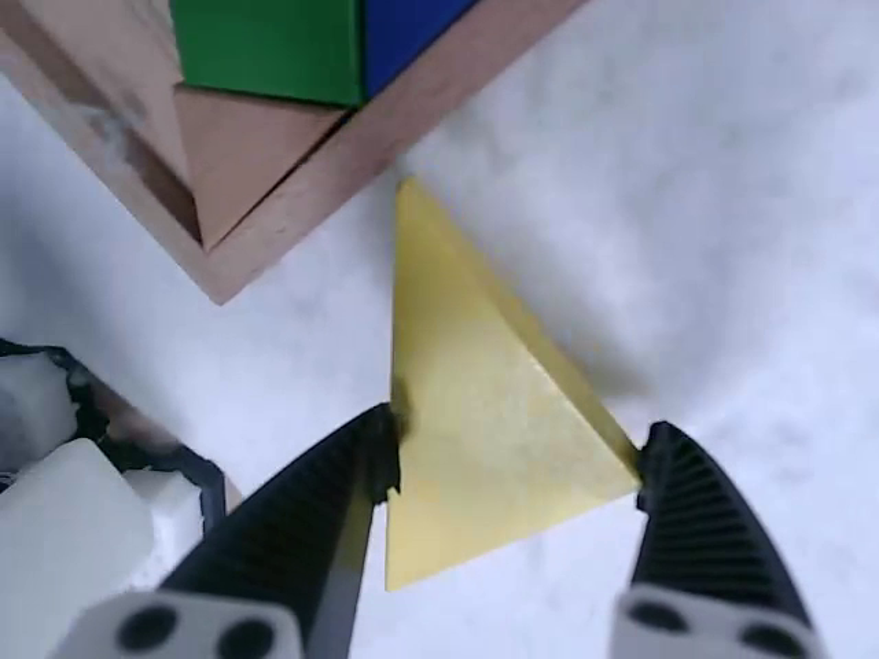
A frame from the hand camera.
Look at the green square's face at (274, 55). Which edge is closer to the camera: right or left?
right
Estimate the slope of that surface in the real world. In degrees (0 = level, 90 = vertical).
1 degree
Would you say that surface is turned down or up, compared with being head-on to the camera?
down
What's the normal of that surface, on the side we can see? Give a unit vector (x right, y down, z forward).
[-0.37, 0.54, -0.76]
